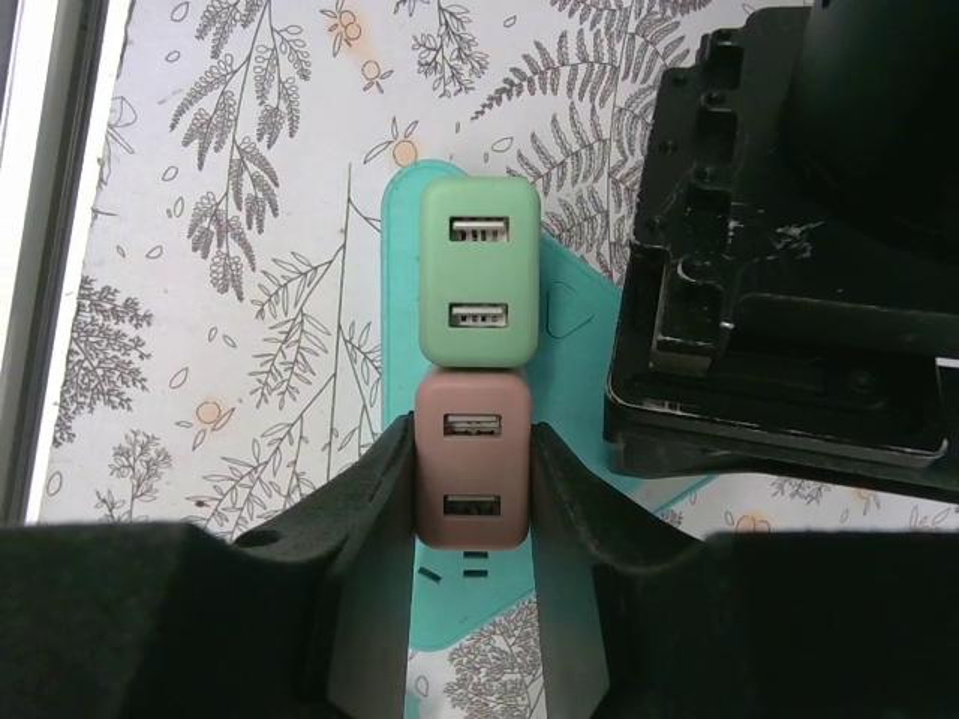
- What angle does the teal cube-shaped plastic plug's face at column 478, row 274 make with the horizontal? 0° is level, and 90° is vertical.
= 12 degrees
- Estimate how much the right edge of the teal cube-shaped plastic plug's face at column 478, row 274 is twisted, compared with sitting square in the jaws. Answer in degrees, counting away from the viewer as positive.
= 0
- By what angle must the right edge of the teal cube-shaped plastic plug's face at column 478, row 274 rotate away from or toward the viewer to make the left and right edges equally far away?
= turn it 1 degree away from the viewer
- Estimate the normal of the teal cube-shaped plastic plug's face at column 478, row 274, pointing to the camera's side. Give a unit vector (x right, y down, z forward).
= (-0.01, 0.06, -1.00)
